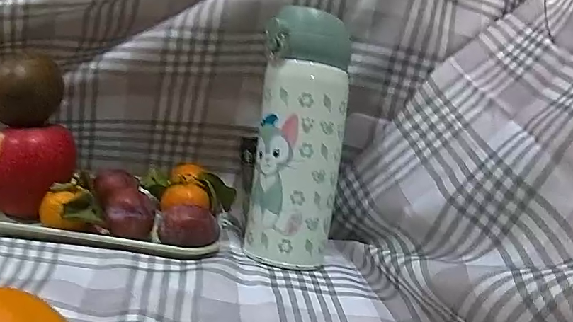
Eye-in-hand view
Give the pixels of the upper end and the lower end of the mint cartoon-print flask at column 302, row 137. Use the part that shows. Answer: column 315, row 7 and column 282, row 268
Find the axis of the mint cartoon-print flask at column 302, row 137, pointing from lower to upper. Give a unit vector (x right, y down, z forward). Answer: x=0.15, y=-0.99, z=-0.03
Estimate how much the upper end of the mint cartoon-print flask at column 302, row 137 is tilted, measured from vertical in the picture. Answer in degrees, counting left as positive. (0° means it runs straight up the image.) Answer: -7
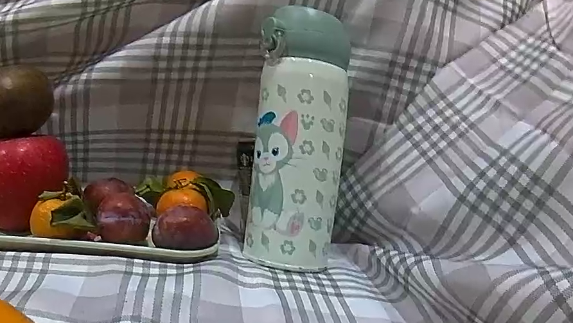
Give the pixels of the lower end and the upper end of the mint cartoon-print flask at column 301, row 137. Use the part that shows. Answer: column 289, row 269 and column 305, row 6
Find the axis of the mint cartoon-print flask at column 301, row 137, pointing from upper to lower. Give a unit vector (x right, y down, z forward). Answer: x=-0.09, y=1.00, z=-0.03
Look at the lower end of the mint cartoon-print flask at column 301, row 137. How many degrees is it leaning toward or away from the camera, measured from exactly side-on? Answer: 5° toward the camera
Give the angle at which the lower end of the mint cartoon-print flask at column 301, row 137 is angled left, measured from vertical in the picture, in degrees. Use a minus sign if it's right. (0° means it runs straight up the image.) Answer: 3
